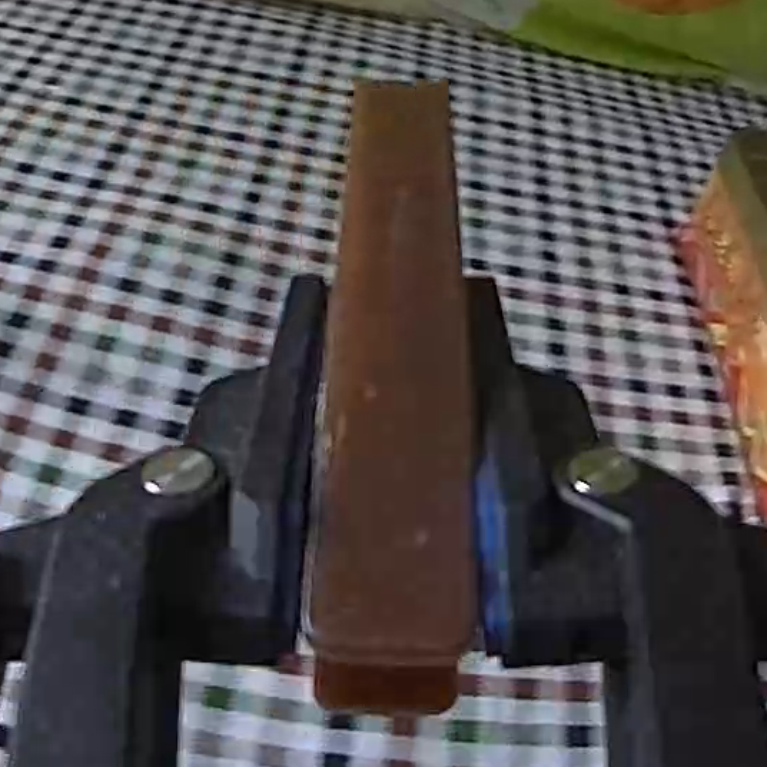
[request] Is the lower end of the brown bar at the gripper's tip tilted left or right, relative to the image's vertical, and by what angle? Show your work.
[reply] Ends: lower (388, 713); upper (402, 84)
Result: left by 1 deg
